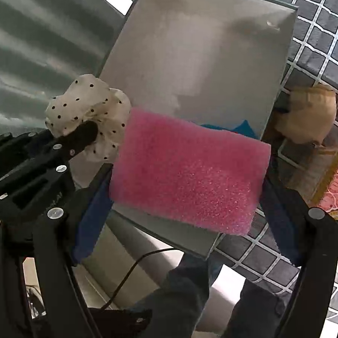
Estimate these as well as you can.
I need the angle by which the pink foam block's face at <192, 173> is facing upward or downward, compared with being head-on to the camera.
Down by 5 deg.
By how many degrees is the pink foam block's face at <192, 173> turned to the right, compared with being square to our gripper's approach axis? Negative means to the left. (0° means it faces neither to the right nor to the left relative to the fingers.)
-3
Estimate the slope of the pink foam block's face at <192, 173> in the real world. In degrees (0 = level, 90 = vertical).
14 deg.
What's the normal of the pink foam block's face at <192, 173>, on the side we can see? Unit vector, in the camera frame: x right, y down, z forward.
[-0.11, 0.06, -0.99]
